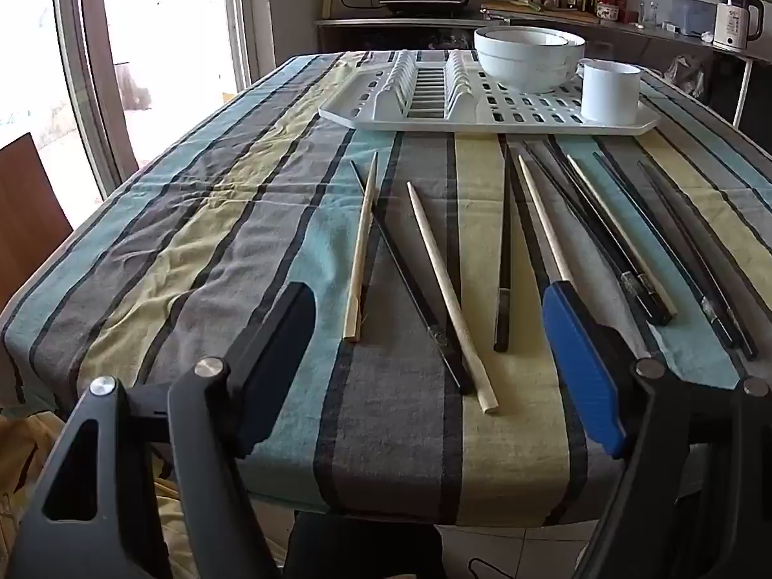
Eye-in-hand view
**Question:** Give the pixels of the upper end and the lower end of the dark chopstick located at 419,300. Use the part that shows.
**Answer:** 370,205 and 471,392

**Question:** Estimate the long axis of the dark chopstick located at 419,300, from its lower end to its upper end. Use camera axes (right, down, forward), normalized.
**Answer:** x=-0.28, y=-0.64, z=0.71

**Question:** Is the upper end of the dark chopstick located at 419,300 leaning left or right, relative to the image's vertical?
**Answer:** left

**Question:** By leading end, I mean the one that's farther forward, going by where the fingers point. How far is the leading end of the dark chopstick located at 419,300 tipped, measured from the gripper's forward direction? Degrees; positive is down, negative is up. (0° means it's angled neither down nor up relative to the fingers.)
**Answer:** -12

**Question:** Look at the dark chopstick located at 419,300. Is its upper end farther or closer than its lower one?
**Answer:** farther

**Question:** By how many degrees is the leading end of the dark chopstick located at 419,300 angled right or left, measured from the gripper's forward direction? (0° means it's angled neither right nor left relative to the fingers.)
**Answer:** left by 21°

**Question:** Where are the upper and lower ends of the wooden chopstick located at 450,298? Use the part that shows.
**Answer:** 408,181 and 492,412

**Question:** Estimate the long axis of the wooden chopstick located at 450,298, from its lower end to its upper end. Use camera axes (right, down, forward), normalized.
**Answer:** x=-0.13, y=-0.69, z=0.71

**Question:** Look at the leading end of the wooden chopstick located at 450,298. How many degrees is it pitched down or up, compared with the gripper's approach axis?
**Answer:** up by 14°

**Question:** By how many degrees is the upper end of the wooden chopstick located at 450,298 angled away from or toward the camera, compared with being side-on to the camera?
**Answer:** away from the camera by 47°

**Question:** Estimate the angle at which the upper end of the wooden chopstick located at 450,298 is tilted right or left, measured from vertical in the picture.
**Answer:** left by 20°

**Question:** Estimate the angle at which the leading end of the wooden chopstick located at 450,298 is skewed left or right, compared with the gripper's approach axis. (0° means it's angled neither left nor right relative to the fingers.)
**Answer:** left by 12°

